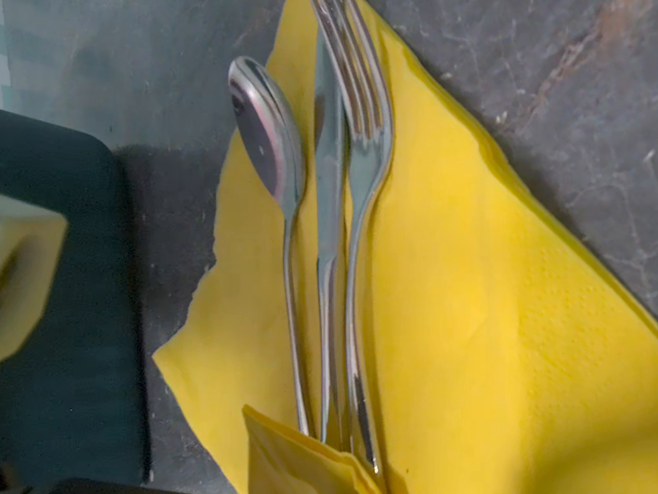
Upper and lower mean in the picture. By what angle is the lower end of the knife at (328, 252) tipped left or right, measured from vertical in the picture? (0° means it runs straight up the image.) left by 1 degree
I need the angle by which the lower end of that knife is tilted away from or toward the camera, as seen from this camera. 0 degrees
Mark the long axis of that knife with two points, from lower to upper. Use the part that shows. (326, 441) and (330, 40)
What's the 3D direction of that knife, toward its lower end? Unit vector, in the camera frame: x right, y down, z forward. (-0.05, 1.00, -0.01)
